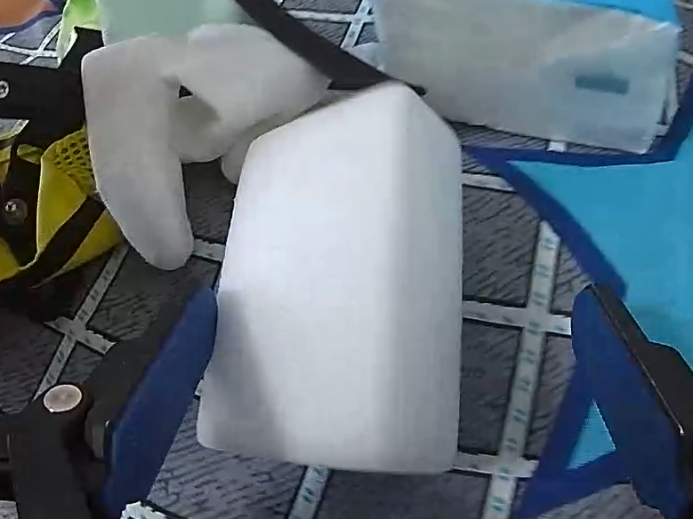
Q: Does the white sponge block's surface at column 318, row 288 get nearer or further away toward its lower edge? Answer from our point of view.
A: Nearer.
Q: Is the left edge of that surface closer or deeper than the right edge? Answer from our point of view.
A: Deeper.
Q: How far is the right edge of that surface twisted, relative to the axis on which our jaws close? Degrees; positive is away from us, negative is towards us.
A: -23
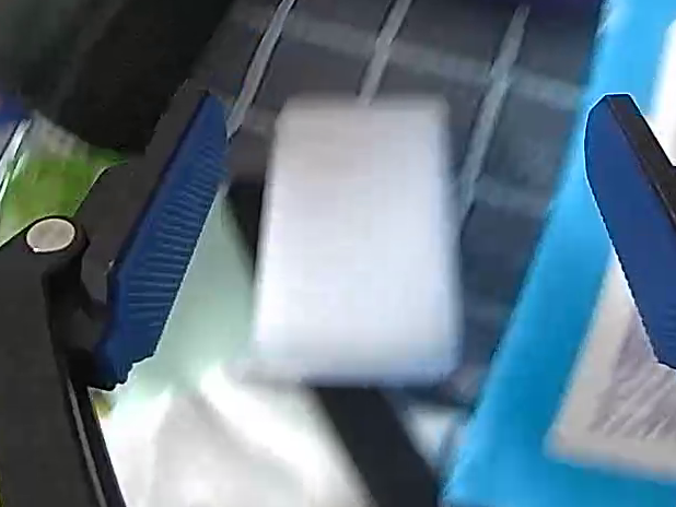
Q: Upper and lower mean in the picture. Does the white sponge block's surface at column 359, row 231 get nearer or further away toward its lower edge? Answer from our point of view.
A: Nearer.
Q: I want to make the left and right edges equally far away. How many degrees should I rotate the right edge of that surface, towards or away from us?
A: Turn it 7° away from us.
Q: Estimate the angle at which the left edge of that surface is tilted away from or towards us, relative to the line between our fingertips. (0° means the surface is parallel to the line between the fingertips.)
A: 4° away.
